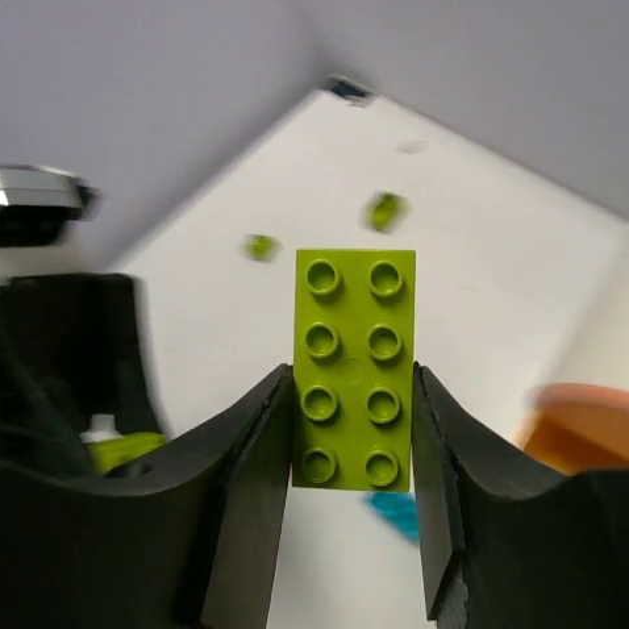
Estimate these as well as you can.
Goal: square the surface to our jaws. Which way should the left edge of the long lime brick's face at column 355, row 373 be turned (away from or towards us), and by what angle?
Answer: Turn it 2 deg towards us.
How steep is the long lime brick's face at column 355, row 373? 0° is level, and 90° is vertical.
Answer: 32 deg.
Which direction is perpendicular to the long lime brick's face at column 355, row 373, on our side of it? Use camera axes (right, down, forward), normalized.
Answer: [-0.16, -0.09, -0.98]
